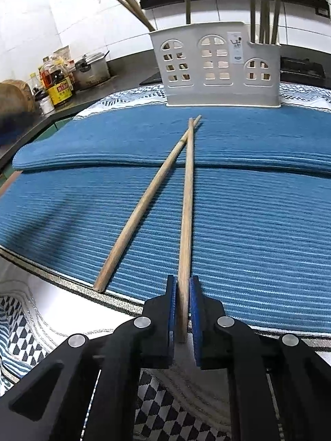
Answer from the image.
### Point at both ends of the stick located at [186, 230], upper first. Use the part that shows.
[191, 118] and [180, 342]

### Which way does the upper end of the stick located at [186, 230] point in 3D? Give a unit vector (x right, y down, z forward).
(0.10, -0.79, 0.61)

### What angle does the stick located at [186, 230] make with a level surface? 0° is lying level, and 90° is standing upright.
2°

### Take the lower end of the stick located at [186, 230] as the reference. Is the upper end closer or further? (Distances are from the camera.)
further

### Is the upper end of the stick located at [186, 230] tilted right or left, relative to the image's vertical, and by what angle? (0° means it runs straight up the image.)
3° right

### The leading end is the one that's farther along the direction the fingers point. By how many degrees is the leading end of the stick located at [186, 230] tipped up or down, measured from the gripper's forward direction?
40° up

